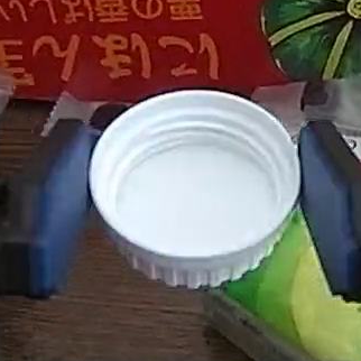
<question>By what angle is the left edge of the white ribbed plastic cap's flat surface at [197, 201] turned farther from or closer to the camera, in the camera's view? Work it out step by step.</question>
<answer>Normal (right, down, forward): x=-0.06, y=-0.57, z=-0.82
Result: farther by 3 degrees</answer>
